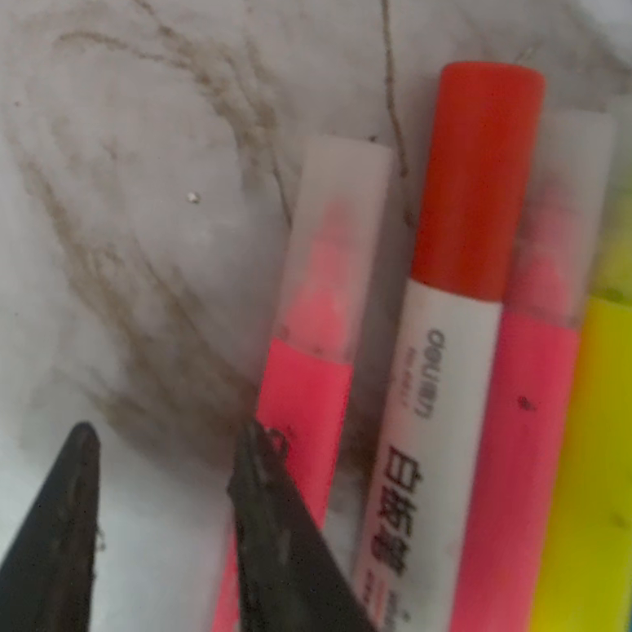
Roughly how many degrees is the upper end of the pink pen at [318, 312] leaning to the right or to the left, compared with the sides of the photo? Right by 10°
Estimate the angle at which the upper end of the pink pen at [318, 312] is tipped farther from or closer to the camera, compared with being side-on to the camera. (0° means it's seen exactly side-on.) Closer by 2°
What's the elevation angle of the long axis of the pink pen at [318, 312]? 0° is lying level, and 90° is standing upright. 10°
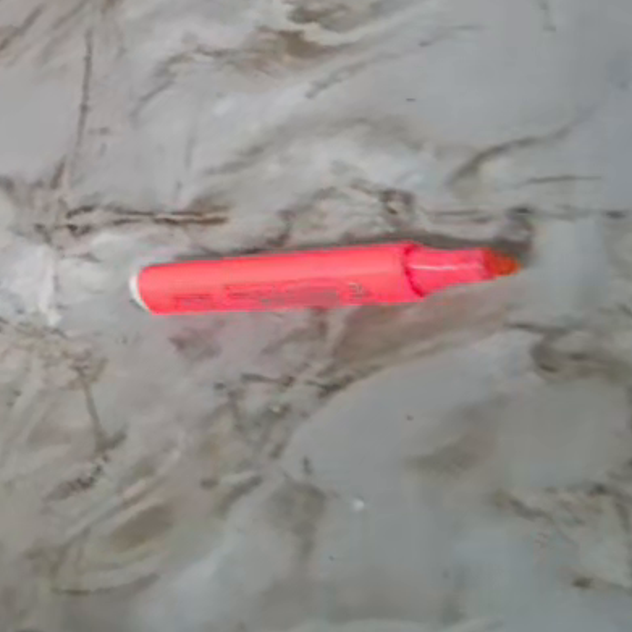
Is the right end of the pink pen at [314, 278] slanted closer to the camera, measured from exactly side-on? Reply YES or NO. YES
